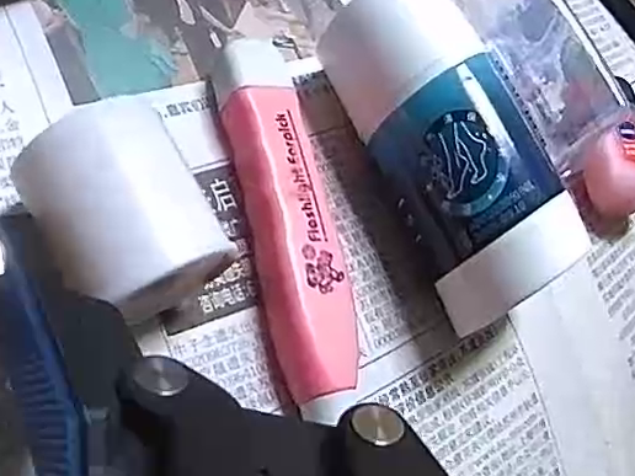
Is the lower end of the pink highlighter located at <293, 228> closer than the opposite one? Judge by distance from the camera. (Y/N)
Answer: Y
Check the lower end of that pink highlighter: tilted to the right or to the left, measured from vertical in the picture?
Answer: to the right
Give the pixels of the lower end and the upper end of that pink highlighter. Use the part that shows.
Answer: <333, 420> and <236, 38>
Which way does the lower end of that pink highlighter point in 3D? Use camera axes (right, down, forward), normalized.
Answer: [0.28, 0.91, -0.29]
